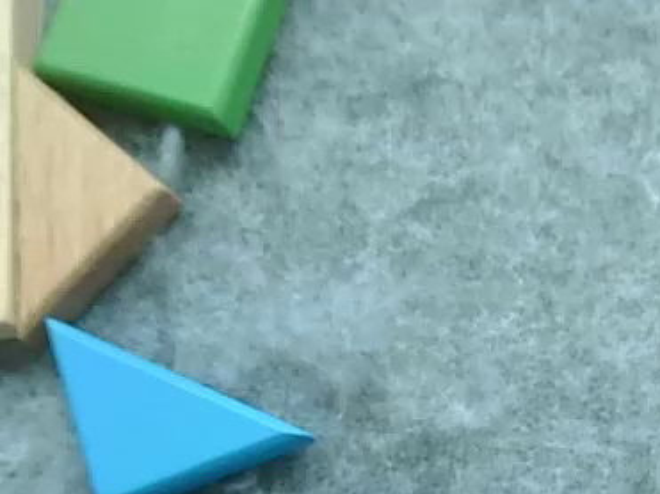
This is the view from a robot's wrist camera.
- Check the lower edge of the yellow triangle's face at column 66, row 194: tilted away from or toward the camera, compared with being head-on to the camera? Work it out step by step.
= Normal (right, down, forward): x=-0.31, y=-0.33, z=-0.89
Result: Toward.
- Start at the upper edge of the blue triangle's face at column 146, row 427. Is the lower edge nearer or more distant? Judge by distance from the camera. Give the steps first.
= Normal (right, down, forward): x=-0.28, y=-0.38, z=-0.88
Result: Nearer.
